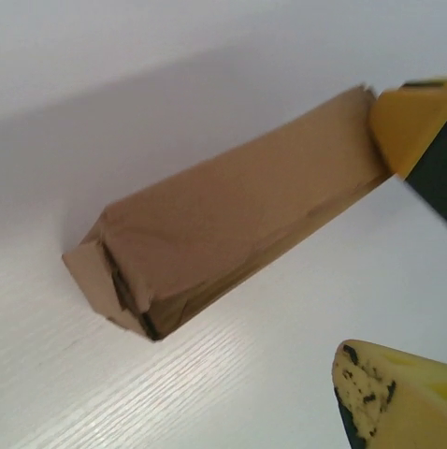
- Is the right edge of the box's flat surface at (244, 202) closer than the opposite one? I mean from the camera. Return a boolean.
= false
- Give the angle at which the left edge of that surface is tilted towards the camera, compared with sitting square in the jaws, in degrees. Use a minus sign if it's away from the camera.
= 21
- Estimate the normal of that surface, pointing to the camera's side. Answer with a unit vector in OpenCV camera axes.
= [0.53, -0.17, -0.83]
